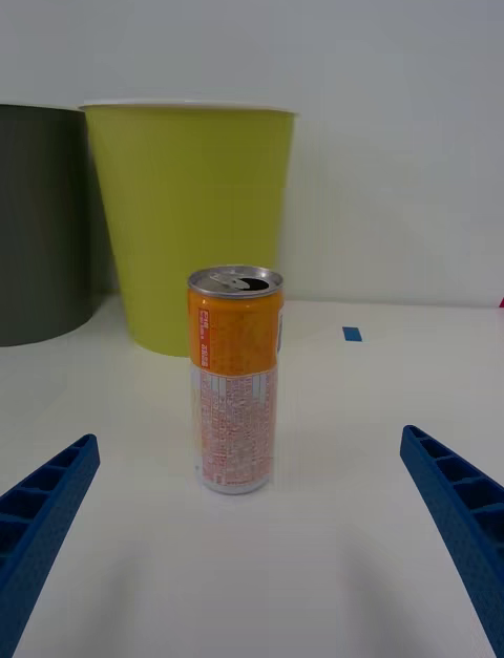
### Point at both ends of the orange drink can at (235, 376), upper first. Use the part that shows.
(238, 265) and (232, 493)

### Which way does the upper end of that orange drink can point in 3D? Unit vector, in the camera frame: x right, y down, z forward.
x=0.04, y=-0.90, z=-0.43

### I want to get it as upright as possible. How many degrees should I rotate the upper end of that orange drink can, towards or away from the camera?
turn it 1° away from the camera

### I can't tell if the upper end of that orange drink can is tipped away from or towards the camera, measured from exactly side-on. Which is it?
towards the camera

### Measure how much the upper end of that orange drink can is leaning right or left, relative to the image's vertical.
1° right

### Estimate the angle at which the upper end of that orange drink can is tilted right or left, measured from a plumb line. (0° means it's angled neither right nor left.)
0°

